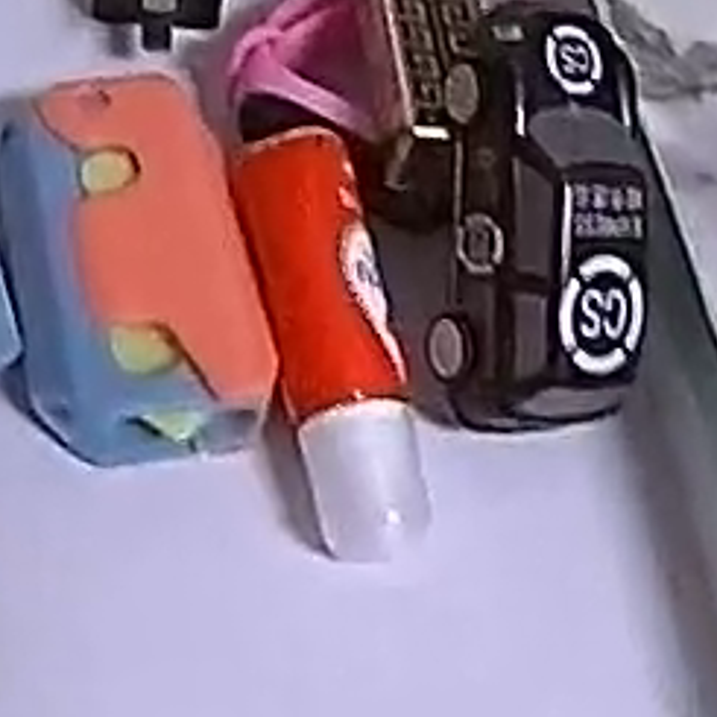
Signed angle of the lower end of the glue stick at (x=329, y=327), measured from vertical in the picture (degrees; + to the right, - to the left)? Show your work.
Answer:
Ends: lower (x=379, y=561); upper (x=276, y=93)
Result: 12
